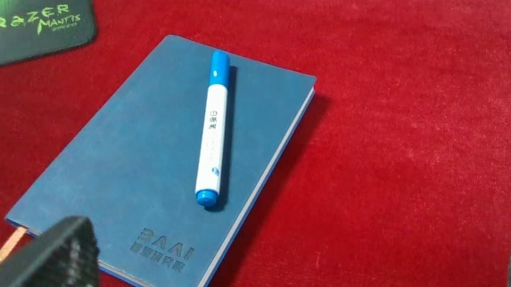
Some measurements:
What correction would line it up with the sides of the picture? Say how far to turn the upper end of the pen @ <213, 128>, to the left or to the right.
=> Turn it to the left by 6°.
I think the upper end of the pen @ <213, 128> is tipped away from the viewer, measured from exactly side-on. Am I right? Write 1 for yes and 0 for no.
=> 1
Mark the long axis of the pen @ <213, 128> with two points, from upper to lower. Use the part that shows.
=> <221, 51> and <205, 206>
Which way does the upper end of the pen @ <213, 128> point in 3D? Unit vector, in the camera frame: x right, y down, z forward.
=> (0.03, -0.80, 0.60)
